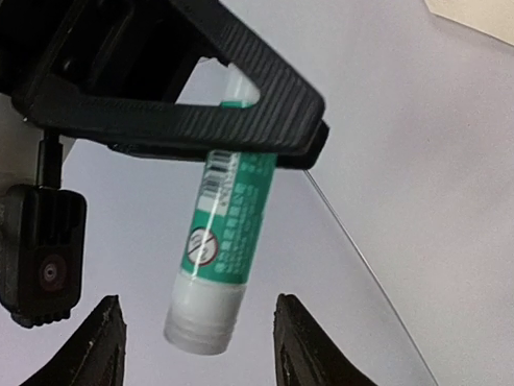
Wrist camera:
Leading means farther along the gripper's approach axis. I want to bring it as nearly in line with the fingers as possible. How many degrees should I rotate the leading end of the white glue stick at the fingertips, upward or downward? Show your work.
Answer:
Ends: upper (242, 147); lower (194, 353)
Axis, lower to upper (right, down, forward): (0.20, -0.98, -0.01)
Fingers: (-0.13, -0.58, 0.81)
Result: Turn it 57 deg downward.
